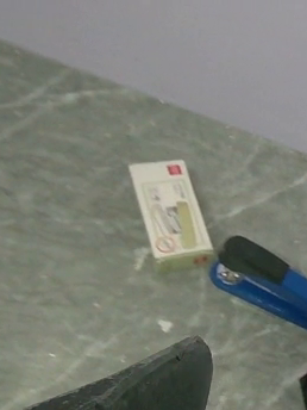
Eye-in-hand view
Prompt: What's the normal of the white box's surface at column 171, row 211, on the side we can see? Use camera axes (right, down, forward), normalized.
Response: (0.01, -0.58, -0.82)

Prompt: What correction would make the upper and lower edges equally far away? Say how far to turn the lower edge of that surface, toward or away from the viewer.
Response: turn it away from the viewer by 35°

